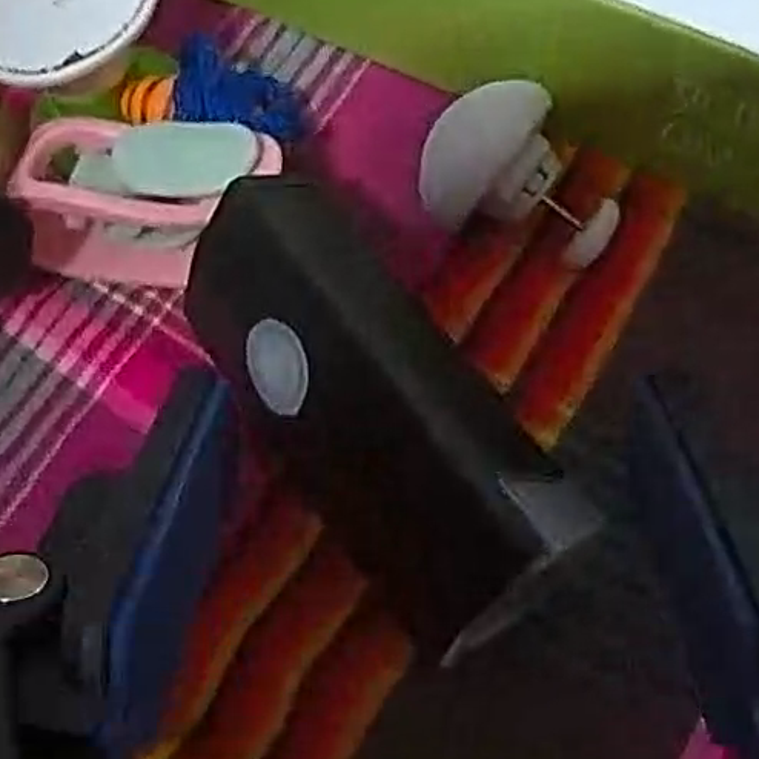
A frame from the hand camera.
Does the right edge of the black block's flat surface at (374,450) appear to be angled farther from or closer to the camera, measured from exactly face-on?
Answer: Closer
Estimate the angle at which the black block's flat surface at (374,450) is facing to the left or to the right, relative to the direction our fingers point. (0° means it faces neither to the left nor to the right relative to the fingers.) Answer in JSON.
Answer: {"direction": "left", "degrees": 44}
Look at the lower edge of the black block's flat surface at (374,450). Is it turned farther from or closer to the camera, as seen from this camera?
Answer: Farther
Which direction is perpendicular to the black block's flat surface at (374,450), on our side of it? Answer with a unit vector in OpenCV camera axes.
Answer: (-0.73, 0.28, -0.63)
